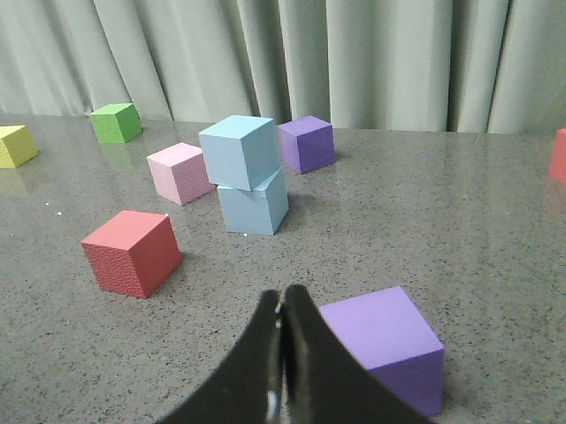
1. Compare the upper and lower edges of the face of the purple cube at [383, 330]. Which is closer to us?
the lower edge
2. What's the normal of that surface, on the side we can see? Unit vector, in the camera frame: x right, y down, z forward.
(-0.14, -0.85, -0.52)
